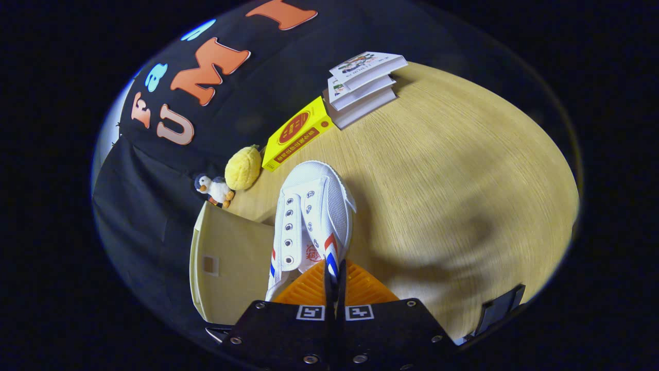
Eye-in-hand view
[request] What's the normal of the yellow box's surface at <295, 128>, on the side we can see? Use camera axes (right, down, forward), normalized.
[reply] (-0.63, -0.40, -0.67)
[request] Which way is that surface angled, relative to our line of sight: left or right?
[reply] left
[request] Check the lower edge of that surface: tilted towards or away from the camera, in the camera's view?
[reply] towards the camera
